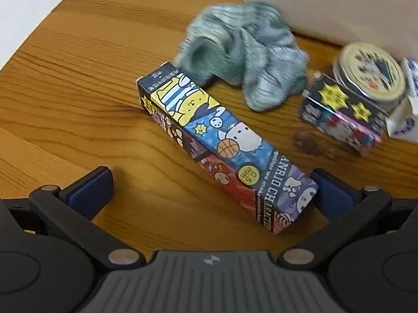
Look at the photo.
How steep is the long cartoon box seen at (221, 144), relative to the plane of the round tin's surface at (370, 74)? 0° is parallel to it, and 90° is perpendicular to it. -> 2°.
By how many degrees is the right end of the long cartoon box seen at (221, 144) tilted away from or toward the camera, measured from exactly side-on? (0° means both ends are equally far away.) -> 20° toward.
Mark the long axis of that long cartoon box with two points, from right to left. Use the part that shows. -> (299, 215) and (145, 72)
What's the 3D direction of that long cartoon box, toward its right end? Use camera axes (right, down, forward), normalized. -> [0.68, 0.66, -0.31]
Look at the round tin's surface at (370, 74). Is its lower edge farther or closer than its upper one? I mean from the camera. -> Closer.
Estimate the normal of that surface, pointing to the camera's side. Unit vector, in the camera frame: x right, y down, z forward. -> [0.03, -0.40, -0.91]
